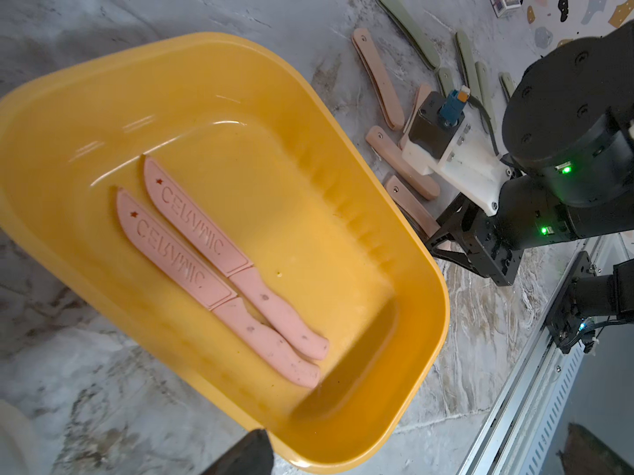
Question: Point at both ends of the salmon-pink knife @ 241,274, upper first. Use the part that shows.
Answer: 135,162 and 322,359

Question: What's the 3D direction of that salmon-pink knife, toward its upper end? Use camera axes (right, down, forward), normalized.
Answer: x=-0.64, y=-0.77, z=0.01

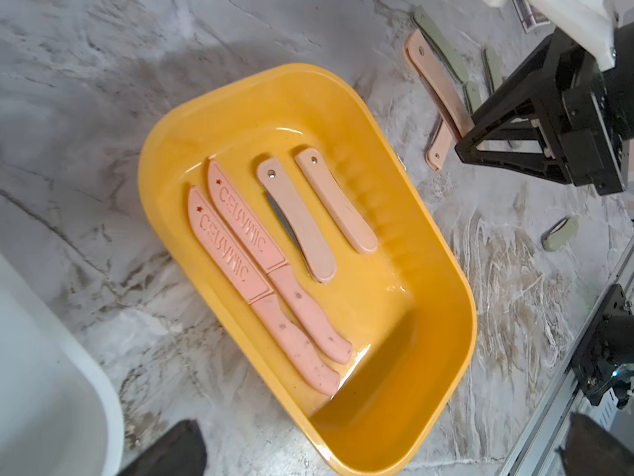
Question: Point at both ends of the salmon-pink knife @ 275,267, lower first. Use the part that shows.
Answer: 344,364 and 202,164

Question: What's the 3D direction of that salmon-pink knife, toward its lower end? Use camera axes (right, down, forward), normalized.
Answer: x=0.58, y=0.81, z=0.07

